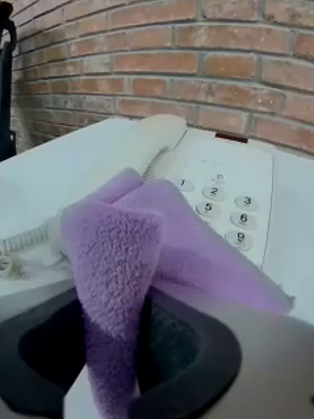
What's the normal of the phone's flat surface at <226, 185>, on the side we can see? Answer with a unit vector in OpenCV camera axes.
(-0.02, -0.59, -0.81)
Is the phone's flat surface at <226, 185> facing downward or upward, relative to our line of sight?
Up.
